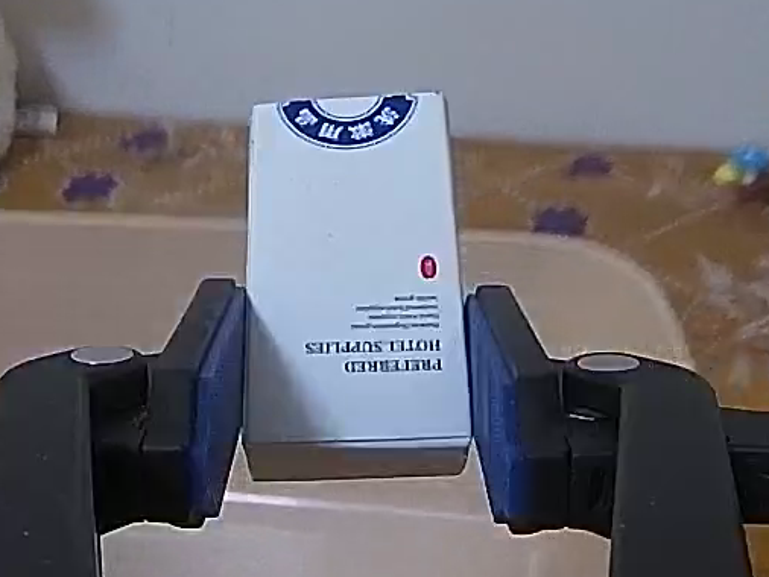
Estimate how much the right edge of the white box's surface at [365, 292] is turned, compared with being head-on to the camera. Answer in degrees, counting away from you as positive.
-4
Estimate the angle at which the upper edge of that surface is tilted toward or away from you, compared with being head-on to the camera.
30° away from me
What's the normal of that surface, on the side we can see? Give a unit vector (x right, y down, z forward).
(-0.05, -0.50, -0.86)
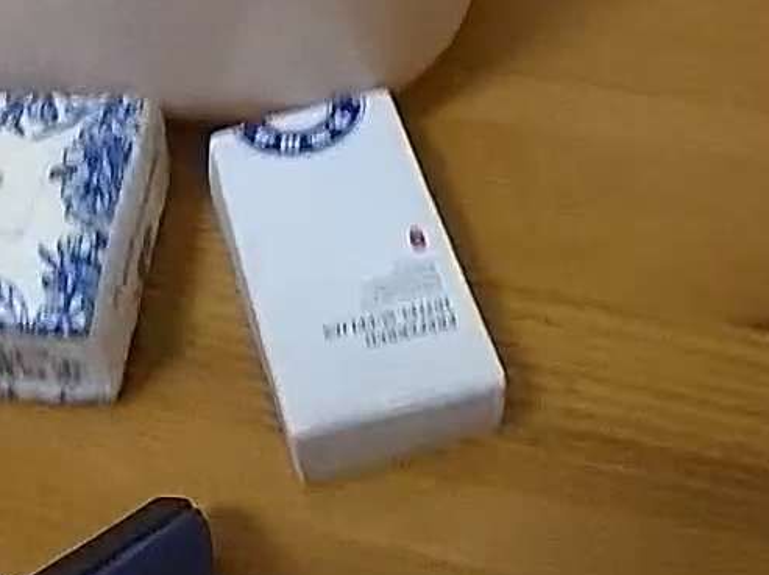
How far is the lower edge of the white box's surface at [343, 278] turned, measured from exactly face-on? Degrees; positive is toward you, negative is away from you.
37
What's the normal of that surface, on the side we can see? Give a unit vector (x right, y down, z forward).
(-0.03, -0.60, -0.80)
